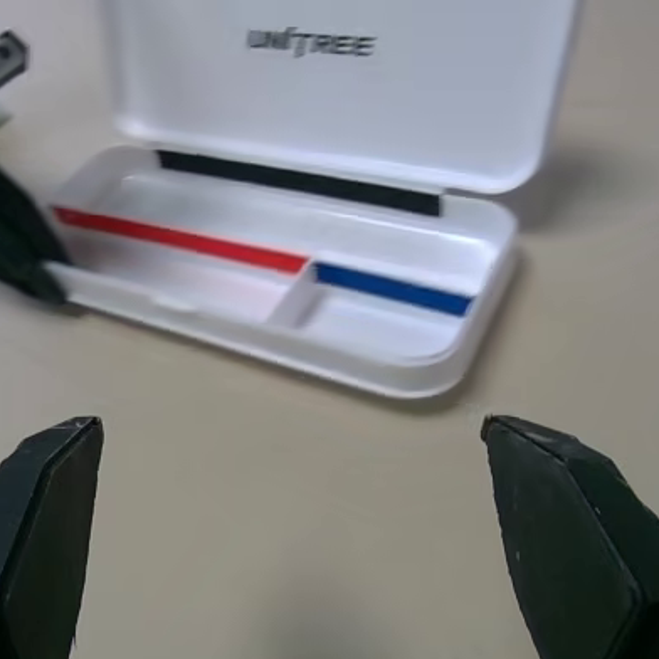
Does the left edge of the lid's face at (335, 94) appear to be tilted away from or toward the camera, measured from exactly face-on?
away
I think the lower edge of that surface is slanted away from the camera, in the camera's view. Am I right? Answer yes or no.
yes
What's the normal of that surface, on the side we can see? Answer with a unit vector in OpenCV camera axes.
(-0.41, 0.44, -0.80)
